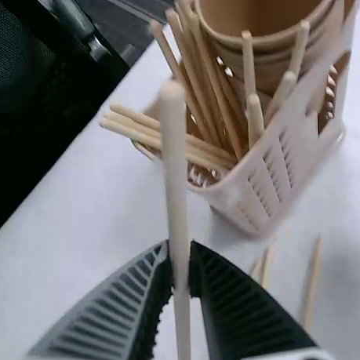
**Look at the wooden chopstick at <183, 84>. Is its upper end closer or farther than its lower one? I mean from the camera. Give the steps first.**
Ends: upper <153, 20>; lower <210, 142>
Axis, lower to upper (right, down, forward): (-0.41, -0.67, -0.61)
Result: Closer.

